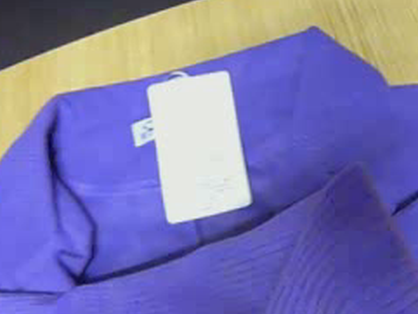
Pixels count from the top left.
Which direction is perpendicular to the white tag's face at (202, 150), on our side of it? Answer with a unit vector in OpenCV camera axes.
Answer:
[-0.30, -0.37, -0.88]
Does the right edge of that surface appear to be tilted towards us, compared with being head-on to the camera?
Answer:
yes
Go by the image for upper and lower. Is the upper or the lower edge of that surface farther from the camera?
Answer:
upper
